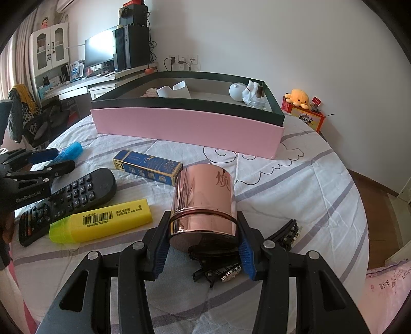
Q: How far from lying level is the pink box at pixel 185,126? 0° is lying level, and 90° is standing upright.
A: 1 degree
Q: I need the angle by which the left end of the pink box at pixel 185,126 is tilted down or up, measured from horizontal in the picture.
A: up by 8 degrees
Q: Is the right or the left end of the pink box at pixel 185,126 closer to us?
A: right
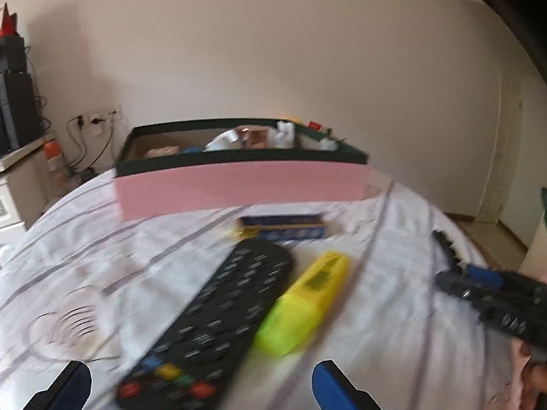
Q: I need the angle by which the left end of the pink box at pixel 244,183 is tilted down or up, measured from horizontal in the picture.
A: down by 5 degrees
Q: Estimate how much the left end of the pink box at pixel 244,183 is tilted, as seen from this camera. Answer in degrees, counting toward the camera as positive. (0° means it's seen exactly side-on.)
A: 19
